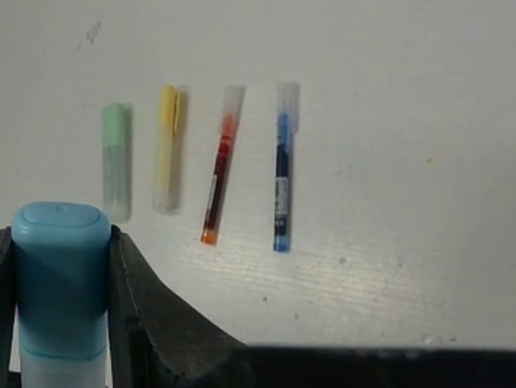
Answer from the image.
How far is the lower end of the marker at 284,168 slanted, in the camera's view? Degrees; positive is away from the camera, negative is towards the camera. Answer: -20
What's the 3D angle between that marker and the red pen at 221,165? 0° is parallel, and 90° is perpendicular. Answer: 7 degrees
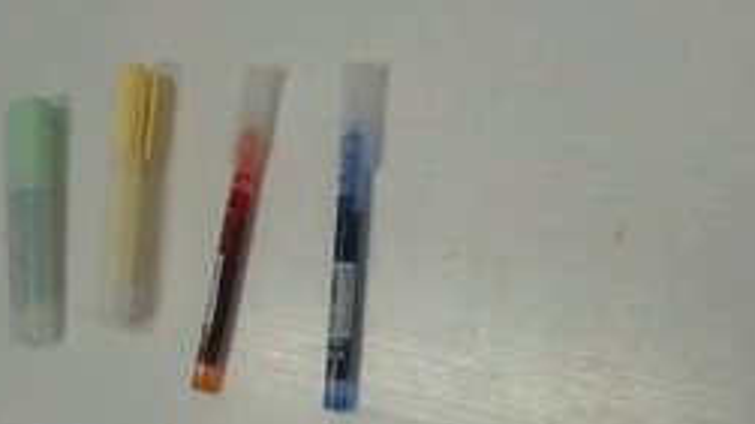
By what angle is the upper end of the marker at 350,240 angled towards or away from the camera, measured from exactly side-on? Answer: Away by 16 degrees
